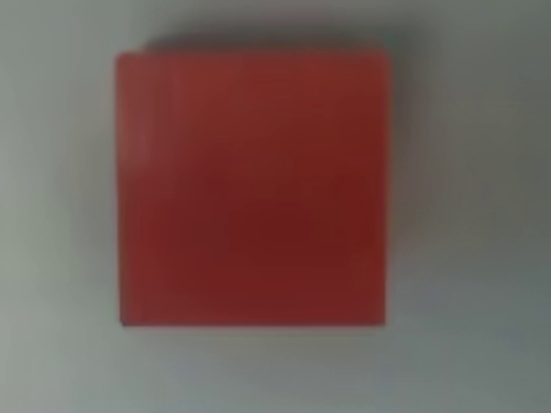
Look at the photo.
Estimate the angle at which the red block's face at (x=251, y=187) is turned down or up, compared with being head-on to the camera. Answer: 6 degrees down
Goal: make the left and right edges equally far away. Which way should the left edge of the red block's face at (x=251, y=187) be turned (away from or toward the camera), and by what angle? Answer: turn it 1 degree toward the camera
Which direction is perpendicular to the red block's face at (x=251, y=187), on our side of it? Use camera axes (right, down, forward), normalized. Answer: [0.00, 0.11, -0.99]
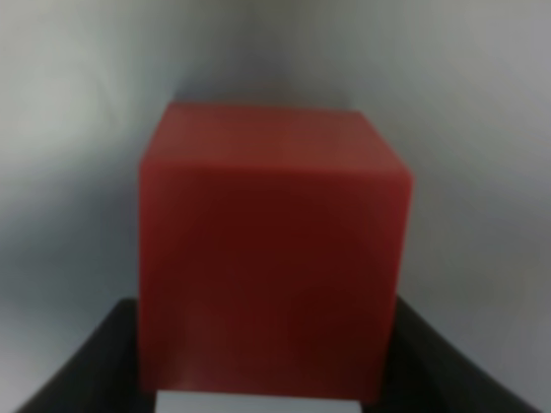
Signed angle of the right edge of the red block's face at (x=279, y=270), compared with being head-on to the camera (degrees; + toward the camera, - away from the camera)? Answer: -5
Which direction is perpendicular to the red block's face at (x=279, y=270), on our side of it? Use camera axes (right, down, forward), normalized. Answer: [0.07, 0.35, -0.93]
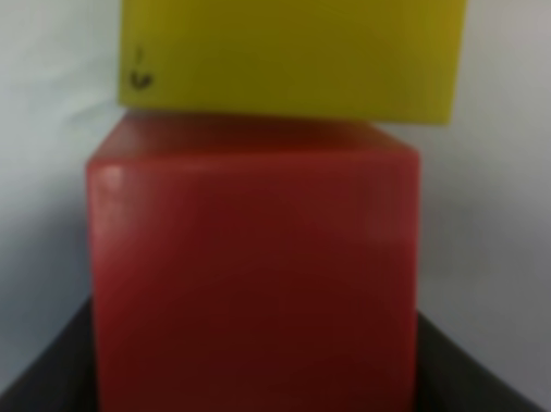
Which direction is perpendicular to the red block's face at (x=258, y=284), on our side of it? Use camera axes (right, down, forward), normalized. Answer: [0.15, 0.27, -0.95]
